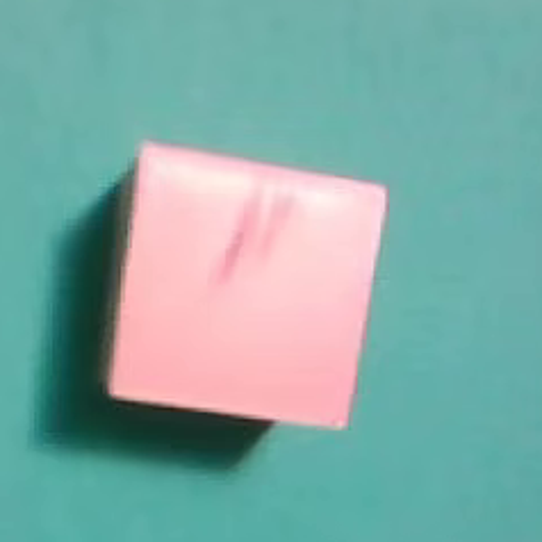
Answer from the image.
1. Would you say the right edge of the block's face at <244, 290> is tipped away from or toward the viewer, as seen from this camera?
away
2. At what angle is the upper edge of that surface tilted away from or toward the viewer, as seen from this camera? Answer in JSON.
{"direction": "toward", "degrees": 5}
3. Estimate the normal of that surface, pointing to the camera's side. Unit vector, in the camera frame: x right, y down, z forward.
(0.23, 0.07, -0.97)
